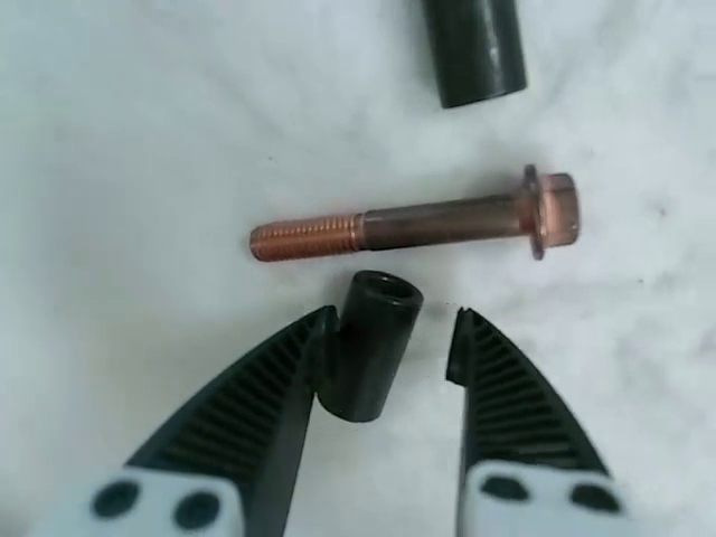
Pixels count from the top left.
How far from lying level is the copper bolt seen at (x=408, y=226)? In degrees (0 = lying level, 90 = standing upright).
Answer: 5°
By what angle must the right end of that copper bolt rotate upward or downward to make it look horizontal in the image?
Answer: turn it 6° down
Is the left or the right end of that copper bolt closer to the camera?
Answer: right
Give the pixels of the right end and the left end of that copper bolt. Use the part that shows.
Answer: (x=578, y=207) and (x=249, y=244)
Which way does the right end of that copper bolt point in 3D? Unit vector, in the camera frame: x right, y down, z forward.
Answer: [0.95, -0.09, -0.29]
